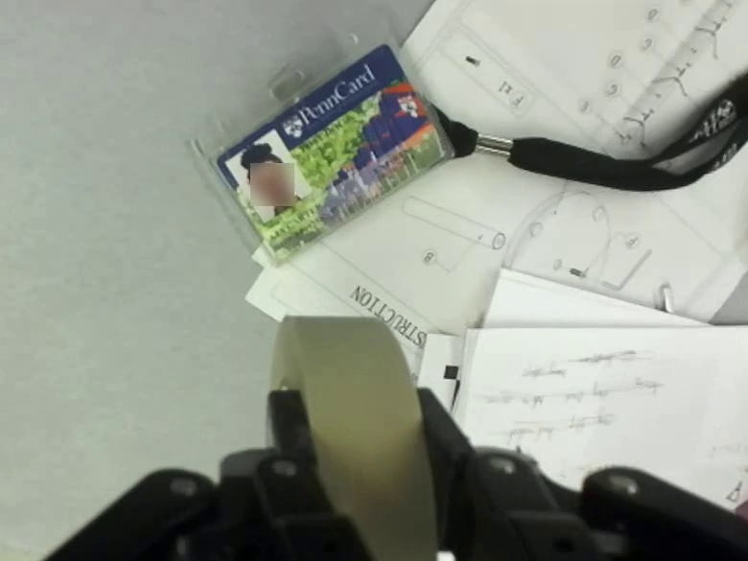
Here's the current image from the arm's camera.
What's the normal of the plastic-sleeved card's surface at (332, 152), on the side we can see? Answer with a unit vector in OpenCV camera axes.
x=0.22, y=0.22, z=-0.95
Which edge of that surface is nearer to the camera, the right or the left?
the left edge
